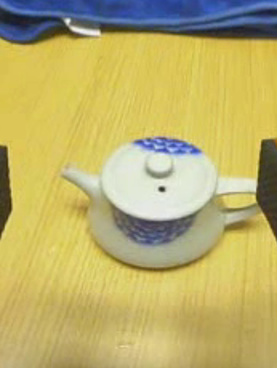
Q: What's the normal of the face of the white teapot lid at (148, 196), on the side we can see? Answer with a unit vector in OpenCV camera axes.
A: x=0.05, y=-0.33, z=-0.94
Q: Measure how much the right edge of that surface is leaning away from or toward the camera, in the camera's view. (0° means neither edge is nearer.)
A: 4 degrees away from the camera.
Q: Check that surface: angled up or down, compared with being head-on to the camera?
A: Up.
